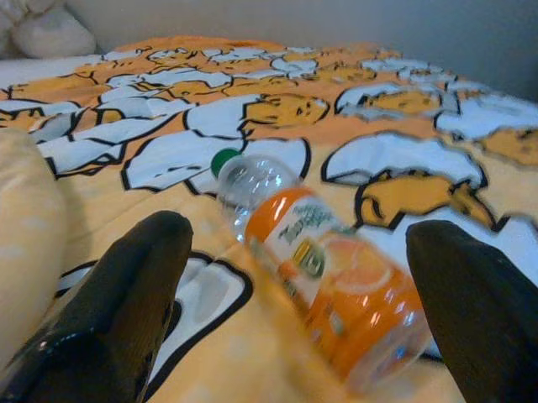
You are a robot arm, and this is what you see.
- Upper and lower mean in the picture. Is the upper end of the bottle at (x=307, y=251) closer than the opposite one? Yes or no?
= no
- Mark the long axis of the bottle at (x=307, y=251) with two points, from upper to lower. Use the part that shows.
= (x=217, y=154) and (x=410, y=362)
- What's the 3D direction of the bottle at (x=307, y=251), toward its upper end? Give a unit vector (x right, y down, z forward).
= (-0.45, -0.47, 0.76)
